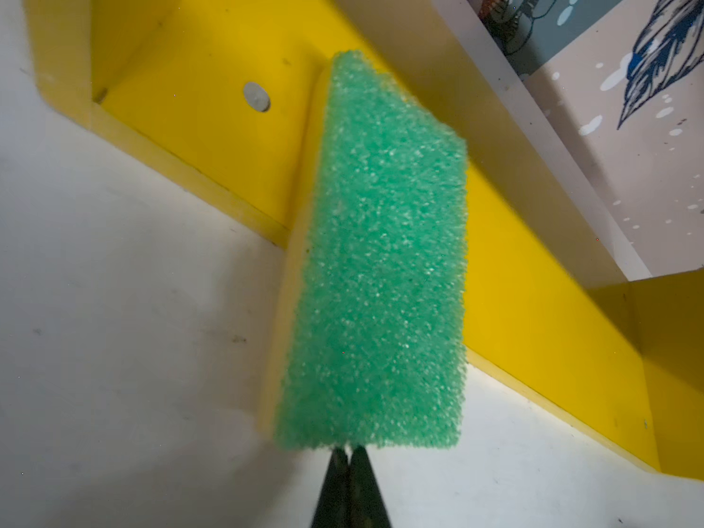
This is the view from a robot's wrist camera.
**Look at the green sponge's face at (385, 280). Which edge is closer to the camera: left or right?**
The left edge.

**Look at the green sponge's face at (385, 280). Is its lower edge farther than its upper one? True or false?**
False.

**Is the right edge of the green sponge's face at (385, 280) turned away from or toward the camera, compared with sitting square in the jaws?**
Away from the camera.

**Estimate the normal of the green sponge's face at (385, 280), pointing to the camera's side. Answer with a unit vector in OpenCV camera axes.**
x=0.55, y=-0.23, z=-0.80

